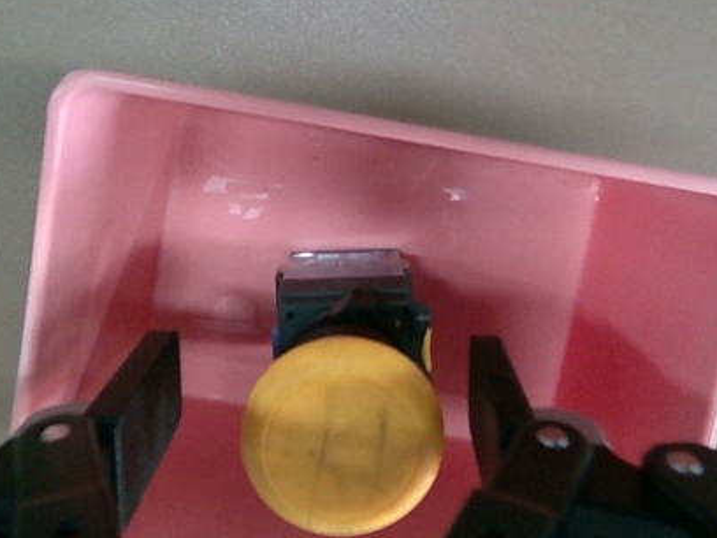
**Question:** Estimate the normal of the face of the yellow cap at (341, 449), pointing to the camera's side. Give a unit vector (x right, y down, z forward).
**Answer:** [-0.03, 0.20, -0.98]

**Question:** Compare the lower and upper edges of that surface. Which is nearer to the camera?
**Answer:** Upper.

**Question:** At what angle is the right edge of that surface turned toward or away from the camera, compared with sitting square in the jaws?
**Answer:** 1° toward.

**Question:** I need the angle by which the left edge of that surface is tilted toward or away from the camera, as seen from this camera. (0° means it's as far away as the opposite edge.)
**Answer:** 3° away.

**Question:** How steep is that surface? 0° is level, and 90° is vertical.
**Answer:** 7°.

